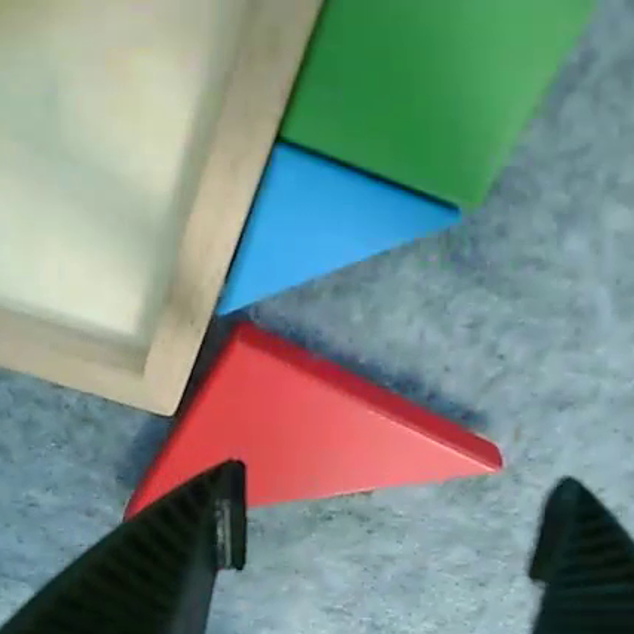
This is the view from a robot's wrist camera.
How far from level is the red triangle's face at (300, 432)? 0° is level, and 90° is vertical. 3 degrees
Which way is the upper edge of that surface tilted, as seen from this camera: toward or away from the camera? Toward
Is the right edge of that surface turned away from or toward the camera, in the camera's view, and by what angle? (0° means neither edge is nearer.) Toward by 5 degrees
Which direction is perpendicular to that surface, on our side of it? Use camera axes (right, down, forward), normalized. (-0.04, 0.53, -0.84)
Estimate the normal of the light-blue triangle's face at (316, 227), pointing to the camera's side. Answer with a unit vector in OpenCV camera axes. (-0.02, 0.55, -0.84)
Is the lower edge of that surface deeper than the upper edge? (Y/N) Y
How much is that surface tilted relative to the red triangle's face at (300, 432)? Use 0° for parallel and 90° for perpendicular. 2 degrees
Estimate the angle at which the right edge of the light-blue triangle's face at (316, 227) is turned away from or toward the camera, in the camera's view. Toward by 1 degree
